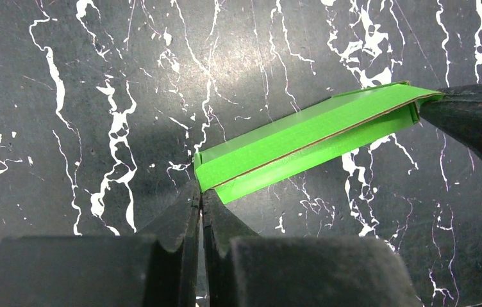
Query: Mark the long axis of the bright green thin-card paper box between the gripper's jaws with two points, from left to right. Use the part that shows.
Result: column 200, row 187 and column 439, row 87
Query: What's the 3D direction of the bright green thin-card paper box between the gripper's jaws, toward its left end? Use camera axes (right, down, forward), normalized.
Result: x=-0.92, y=0.39, z=-0.10
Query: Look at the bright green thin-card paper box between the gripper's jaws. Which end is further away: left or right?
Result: Right.
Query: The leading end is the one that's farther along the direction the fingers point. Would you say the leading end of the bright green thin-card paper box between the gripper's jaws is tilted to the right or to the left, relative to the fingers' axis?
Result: Right.
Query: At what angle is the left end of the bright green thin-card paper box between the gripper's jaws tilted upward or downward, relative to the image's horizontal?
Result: Down by 23°.
